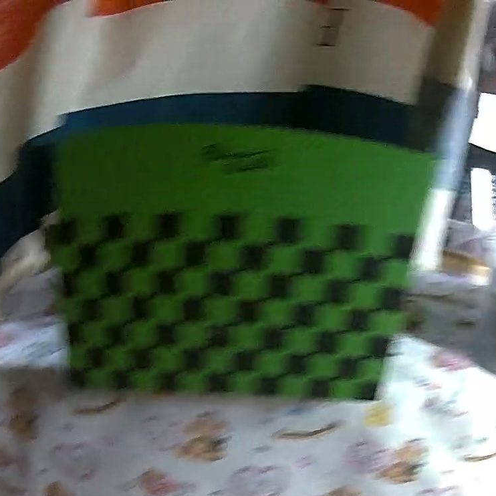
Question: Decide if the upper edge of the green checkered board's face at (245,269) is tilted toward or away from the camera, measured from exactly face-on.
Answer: toward

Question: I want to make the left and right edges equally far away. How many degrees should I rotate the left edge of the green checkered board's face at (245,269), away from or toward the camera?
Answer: turn it 4° toward the camera

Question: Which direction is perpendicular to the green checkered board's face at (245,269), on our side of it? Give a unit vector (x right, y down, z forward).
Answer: x=-0.07, y=0.20, z=-0.98

